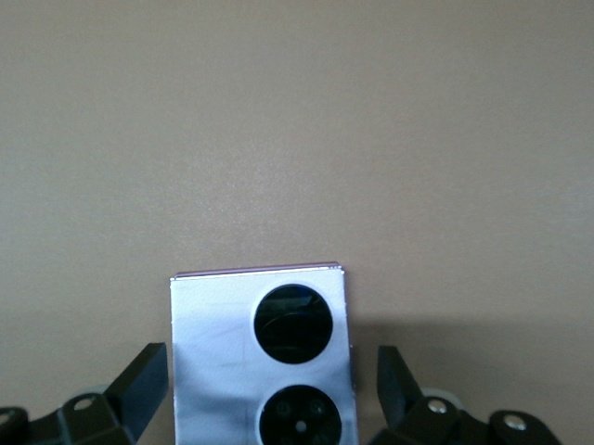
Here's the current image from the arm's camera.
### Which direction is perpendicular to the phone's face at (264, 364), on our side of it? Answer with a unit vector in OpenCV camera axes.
[-0.06, -0.14, -0.99]

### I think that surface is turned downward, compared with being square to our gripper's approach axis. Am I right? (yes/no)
no

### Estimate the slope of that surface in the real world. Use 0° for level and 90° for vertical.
1°

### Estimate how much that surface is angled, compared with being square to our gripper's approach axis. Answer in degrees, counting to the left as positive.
4

